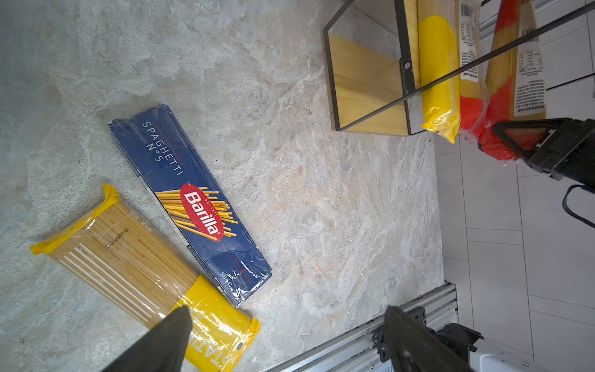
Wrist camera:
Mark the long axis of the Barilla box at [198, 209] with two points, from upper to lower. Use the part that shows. [133, 111] and [253, 293]
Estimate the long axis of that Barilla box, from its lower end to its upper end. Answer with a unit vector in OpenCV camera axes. [-0.47, -0.85, -0.22]
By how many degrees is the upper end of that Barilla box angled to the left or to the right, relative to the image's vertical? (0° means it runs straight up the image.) to the left by 34 deg
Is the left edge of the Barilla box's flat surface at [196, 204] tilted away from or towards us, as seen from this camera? towards us
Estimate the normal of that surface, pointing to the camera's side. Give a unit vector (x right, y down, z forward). [0.61, -0.13, -0.78]
